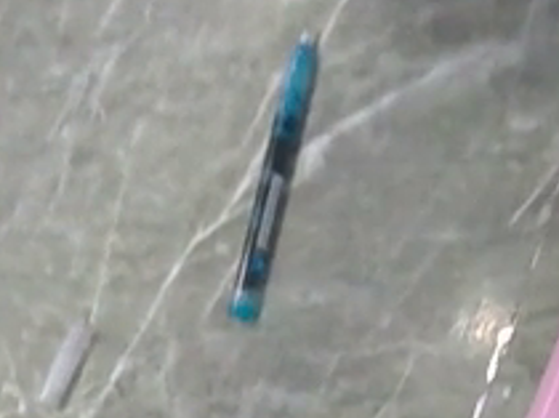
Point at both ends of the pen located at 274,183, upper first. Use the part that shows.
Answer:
310,35 and 241,321
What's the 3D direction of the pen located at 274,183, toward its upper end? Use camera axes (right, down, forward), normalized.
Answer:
x=0.23, y=-0.94, z=0.26
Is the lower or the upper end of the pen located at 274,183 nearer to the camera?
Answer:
The lower end
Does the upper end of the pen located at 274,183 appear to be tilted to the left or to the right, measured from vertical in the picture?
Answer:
To the right
